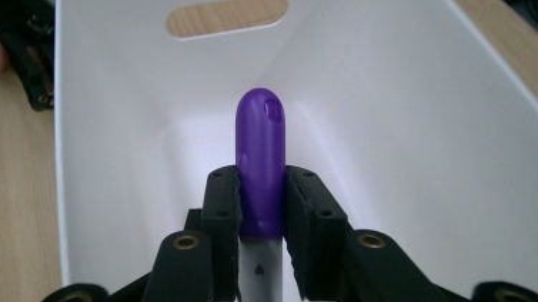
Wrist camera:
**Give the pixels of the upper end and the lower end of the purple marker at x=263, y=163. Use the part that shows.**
x=260, y=88 and x=266, y=238

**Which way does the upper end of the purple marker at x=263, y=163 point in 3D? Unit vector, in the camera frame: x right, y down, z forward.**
(-0.04, -0.97, 0.23)

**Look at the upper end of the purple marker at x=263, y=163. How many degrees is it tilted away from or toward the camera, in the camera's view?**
away by 12°

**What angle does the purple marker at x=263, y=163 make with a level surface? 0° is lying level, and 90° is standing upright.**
13°

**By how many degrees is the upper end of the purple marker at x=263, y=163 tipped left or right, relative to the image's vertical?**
left by 2°

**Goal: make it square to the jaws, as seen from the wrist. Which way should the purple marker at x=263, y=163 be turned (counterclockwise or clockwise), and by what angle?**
turn it clockwise by 1°

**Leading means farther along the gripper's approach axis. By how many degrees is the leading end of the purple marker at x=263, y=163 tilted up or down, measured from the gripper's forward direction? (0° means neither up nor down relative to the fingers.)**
up by 62°

